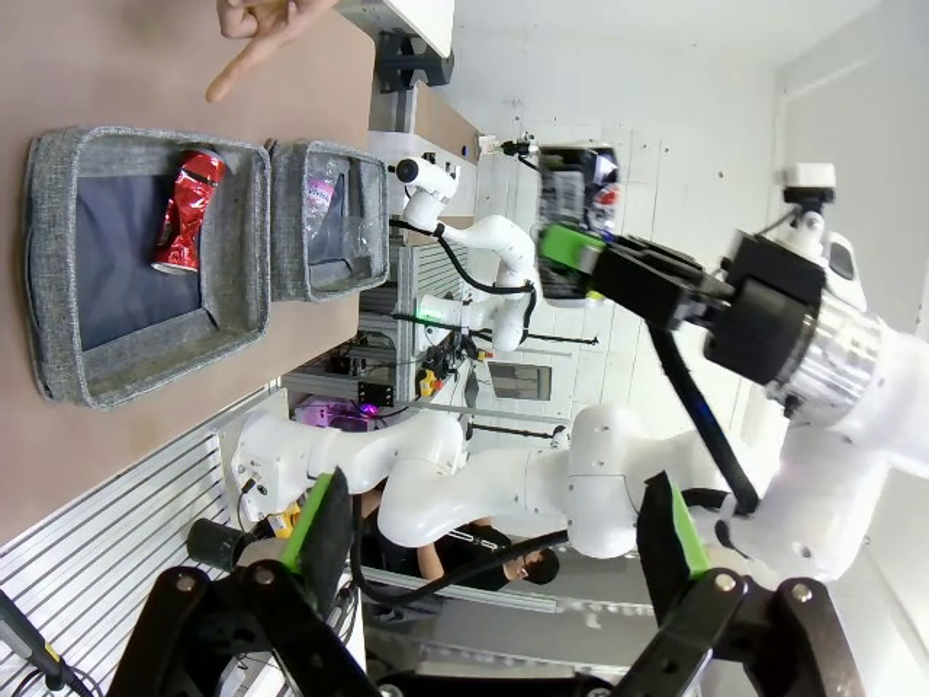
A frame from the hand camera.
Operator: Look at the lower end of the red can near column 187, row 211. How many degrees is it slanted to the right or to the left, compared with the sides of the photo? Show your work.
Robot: Ends: lower column 168, row 272; upper column 209, row 151
Result: left by 18°
